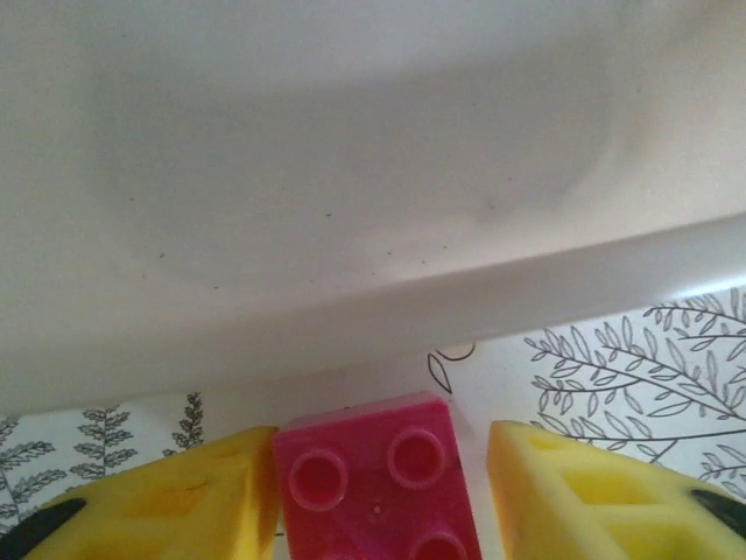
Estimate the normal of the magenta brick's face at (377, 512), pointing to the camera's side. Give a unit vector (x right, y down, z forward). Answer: (-0.03, -0.19, -0.98)
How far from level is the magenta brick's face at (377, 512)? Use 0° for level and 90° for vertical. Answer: 5°.
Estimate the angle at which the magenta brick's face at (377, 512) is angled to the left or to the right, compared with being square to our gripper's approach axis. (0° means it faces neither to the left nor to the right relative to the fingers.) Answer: Left by 1°.
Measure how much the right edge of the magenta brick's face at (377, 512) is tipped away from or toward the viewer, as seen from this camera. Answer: Toward by 1°.
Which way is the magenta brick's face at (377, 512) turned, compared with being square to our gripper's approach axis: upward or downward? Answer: Up.
